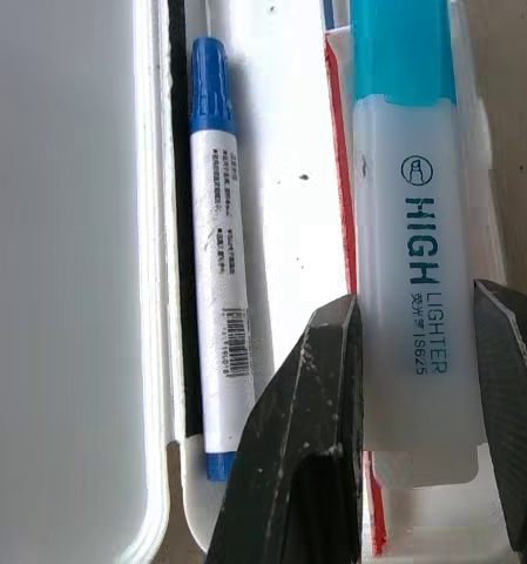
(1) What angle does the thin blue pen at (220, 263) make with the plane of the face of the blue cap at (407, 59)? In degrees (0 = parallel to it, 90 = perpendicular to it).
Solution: 2°
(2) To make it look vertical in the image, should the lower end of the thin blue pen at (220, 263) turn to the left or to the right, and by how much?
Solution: turn it left by 3°
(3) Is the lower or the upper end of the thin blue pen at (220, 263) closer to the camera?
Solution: lower
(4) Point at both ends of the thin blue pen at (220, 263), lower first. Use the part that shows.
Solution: (233, 480) and (208, 36)
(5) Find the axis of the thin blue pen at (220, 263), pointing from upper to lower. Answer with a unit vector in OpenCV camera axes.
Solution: [0.07, 0.98, -0.20]
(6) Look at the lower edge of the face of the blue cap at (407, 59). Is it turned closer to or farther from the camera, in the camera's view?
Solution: closer
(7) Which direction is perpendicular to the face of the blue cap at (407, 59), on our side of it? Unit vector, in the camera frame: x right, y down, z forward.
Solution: [-0.18, -0.23, -0.96]
